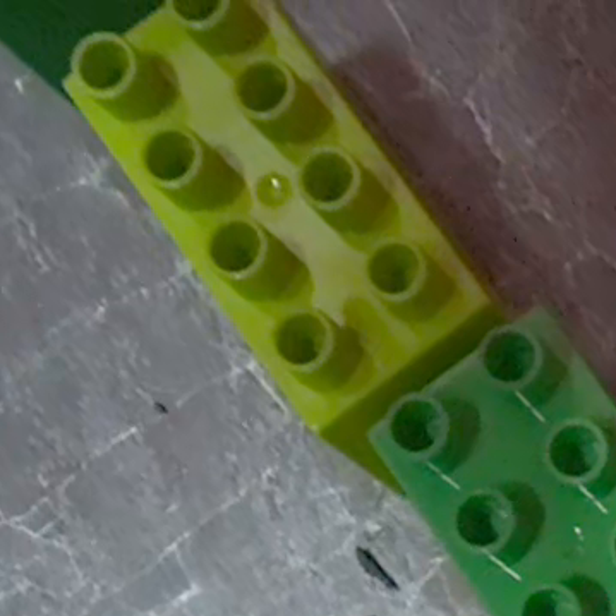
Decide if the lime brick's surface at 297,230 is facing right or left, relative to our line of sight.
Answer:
left
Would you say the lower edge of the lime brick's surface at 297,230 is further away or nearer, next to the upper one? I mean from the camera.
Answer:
nearer
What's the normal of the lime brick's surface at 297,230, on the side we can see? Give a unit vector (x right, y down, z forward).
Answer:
(-0.53, -0.47, -0.70)
